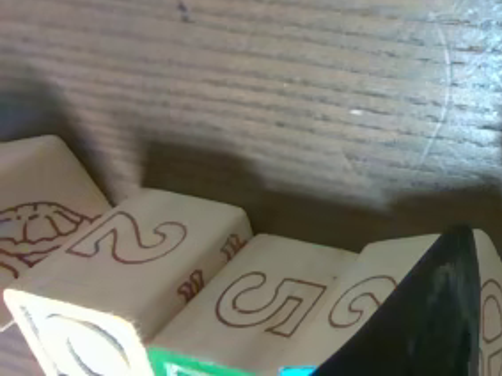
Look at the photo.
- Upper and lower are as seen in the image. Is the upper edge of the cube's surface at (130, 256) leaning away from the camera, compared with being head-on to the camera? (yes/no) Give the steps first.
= Normal (right, down, forward): [-0.24, -0.78, -0.58]
Result: Yes
